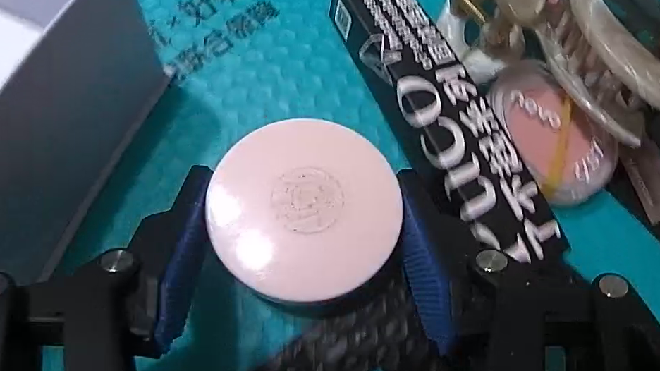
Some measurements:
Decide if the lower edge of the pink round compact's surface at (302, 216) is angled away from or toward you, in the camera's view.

Toward

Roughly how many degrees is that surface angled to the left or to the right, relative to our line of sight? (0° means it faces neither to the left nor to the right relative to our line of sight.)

1 degree right

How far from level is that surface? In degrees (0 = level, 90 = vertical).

1 degree

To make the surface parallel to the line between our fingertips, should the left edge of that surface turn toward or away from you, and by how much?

0 degrees

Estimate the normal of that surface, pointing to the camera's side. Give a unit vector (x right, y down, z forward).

x=0.07, y=-0.37, z=-0.93

